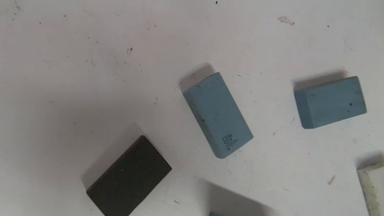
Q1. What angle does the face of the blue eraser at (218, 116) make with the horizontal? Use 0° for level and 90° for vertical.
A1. 1°.

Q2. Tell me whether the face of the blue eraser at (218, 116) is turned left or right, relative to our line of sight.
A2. Right.

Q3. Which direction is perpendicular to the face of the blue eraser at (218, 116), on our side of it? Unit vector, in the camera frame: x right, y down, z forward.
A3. (0.39, -0.10, -0.92)

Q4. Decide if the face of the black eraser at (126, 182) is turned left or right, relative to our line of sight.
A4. Right.

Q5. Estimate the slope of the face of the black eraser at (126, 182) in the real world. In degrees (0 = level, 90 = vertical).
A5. 1°.

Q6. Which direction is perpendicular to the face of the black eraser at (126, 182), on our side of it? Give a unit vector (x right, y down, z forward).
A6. (0.42, -0.10, -0.90)

